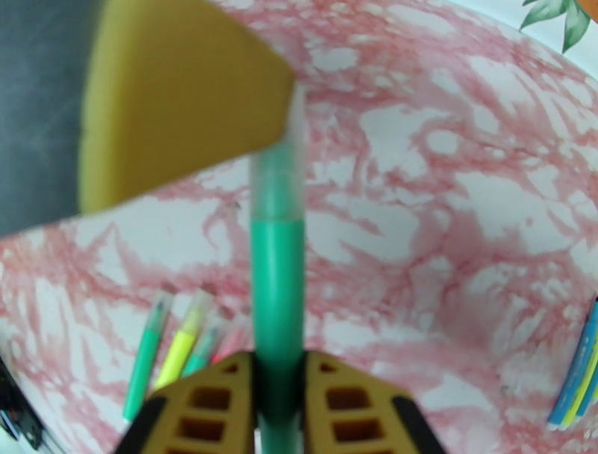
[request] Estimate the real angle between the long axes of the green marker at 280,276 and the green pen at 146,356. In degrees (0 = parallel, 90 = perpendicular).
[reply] 25°
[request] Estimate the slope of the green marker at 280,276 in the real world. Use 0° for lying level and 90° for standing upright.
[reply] 20°
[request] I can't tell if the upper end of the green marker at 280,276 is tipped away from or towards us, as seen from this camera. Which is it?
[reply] towards
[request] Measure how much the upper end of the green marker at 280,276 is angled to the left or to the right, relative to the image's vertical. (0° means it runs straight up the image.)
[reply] right by 1°
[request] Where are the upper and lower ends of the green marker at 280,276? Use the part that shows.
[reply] 282,91 and 277,453
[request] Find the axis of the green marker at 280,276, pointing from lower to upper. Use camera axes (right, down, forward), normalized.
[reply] [0.02, -1.00, -0.07]
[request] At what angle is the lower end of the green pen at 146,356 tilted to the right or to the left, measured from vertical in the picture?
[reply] left by 16°
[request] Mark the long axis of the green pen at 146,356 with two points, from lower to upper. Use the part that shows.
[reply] 129,420 and 166,291
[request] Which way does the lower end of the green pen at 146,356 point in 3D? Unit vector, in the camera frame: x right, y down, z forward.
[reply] [-0.29, 0.92, -0.26]
